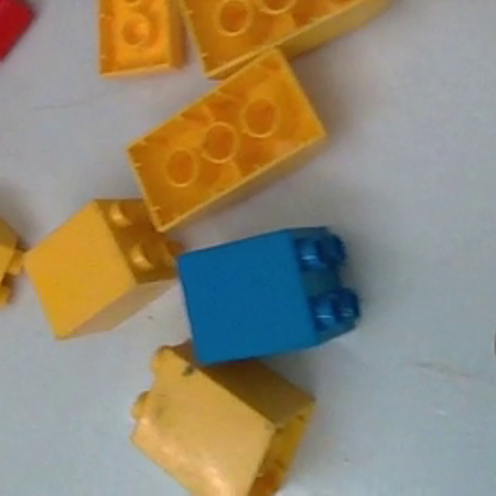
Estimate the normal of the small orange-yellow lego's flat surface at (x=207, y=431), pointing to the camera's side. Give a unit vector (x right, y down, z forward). x=-0.41, y=0.04, z=-0.91
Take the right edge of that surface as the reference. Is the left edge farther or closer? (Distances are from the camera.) Farther
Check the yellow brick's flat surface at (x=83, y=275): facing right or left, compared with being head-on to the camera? Left
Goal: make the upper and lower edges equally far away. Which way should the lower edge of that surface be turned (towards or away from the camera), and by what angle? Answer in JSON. {"turn": "towards", "degrees": 6}
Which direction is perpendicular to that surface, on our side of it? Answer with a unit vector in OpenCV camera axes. x=-0.42, y=0.06, z=-0.91
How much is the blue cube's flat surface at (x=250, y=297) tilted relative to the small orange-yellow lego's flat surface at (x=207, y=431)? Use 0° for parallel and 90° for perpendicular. 1 degree
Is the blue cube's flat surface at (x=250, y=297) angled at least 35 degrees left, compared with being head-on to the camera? No
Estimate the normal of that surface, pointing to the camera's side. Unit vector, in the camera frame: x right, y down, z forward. x=-0.42, y=0.05, z=-0.91
